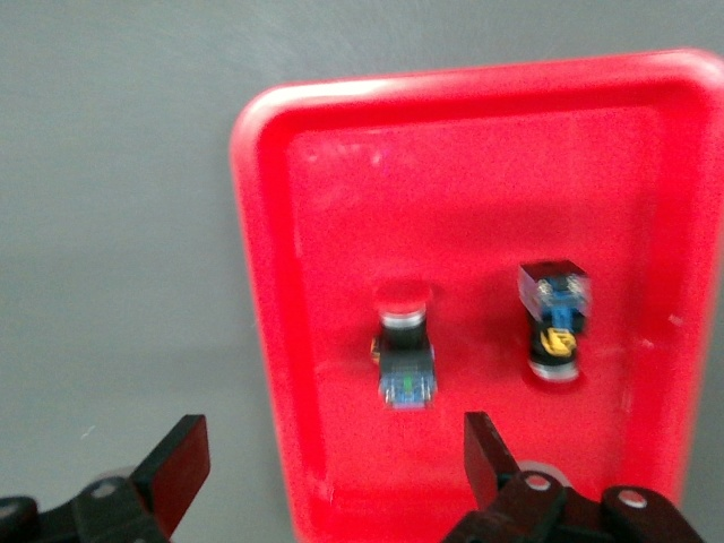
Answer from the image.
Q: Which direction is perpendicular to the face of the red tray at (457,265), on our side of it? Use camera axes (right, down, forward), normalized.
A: (-0.08, 0.29, -0.95)
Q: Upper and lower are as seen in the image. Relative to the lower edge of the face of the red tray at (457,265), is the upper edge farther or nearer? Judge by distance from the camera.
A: nearer
